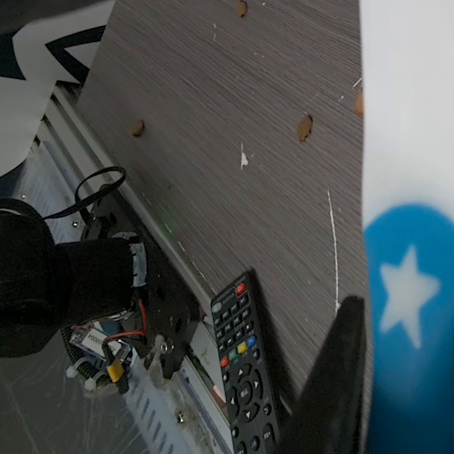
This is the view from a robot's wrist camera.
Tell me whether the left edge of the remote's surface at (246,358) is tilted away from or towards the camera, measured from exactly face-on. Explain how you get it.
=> Normal (right, down, forward): (-0.78, -0.11, -0.62)
Result: Away
